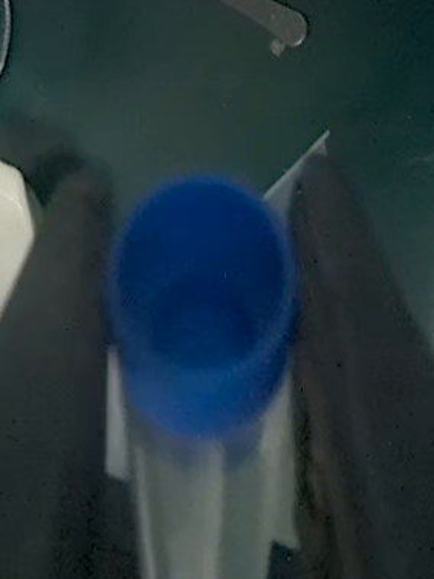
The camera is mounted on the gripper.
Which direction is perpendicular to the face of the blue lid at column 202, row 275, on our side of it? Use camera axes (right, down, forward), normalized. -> x=0.04, y=0.46, z=-0.89
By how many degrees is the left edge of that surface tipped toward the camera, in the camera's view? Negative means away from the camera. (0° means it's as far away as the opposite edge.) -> 2
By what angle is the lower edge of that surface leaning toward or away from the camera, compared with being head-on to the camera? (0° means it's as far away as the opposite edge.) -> 27 degrees away
